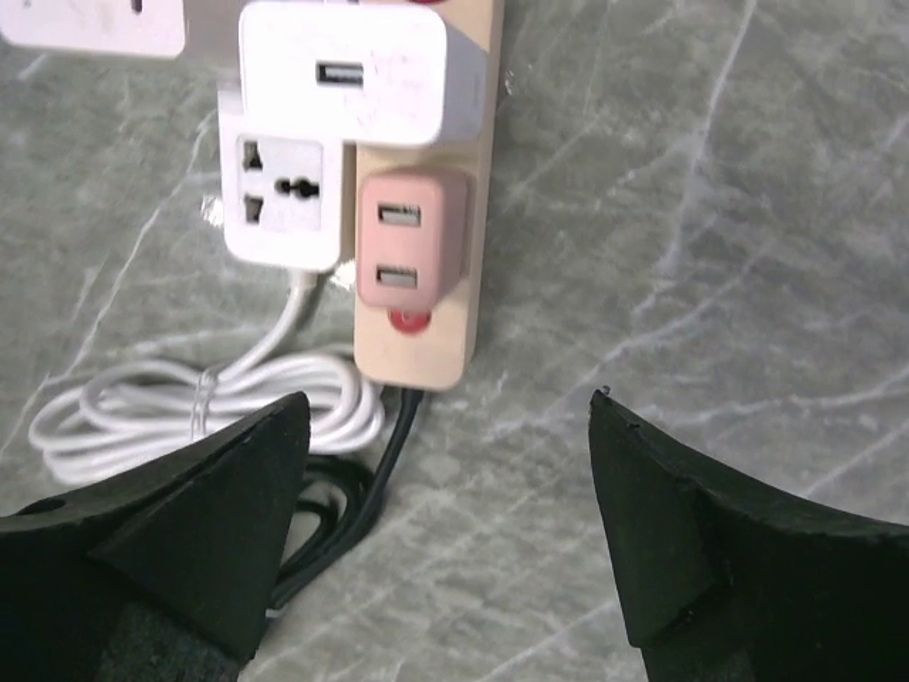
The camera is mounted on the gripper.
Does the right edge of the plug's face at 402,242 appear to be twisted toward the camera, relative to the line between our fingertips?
Yes
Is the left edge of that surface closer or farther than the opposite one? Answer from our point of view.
Farther
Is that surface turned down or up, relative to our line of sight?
Down
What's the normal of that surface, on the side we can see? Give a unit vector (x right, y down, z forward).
[-0.19, 0.33, -0.93]
